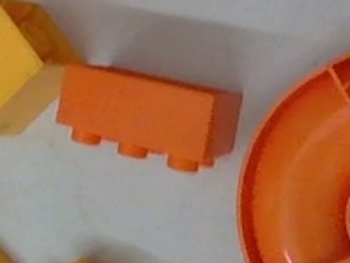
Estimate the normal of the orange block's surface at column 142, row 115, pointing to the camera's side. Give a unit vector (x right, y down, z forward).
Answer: x=-0.33, y=0.06, z=-0.94
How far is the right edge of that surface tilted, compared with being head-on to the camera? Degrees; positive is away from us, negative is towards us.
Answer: -22
